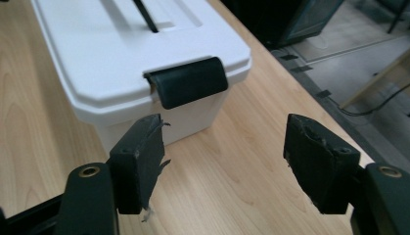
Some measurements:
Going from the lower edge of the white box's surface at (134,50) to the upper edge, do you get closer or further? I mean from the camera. Further.
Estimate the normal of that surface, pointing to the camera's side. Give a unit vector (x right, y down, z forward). x=0.21, y=-0.56, z=-0.80
